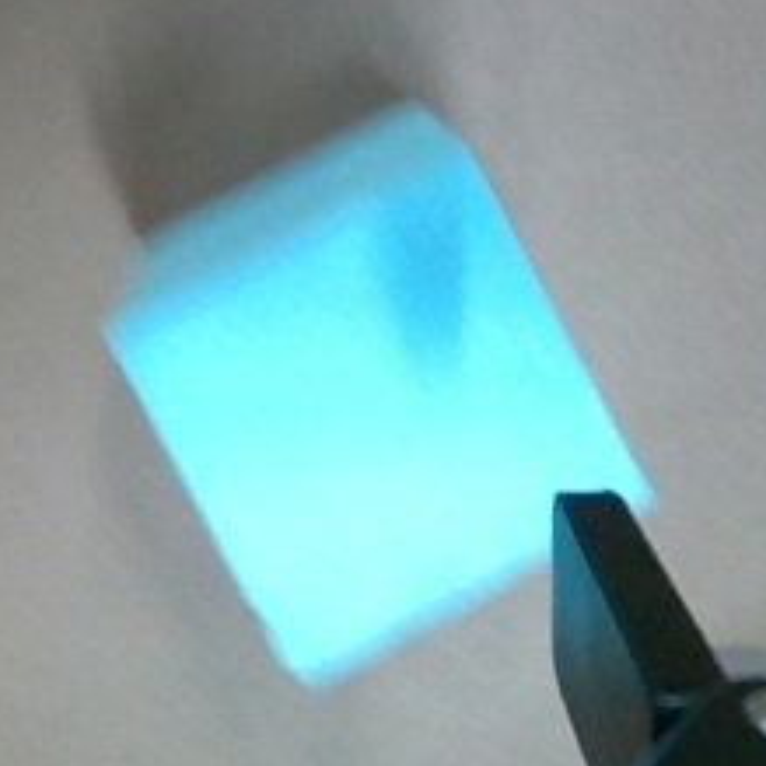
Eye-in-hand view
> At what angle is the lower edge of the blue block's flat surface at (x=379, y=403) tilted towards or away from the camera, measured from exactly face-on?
away from the camera by 15 degrees
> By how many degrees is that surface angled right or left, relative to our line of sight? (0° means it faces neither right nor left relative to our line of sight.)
right by 9 degrees
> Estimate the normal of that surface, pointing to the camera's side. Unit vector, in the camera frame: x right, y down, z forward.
[0.16, 0.24, -0.96]
